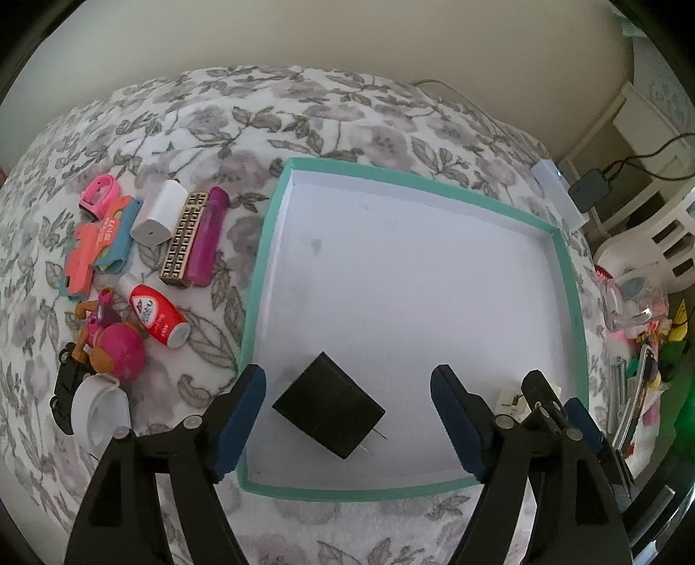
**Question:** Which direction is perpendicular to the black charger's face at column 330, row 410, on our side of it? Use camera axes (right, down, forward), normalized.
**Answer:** (0.20, -0.35, -0.91)

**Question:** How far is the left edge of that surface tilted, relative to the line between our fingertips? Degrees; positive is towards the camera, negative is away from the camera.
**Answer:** 10

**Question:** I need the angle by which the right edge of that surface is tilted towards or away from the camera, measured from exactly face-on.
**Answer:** 8 degrees away from the camera.

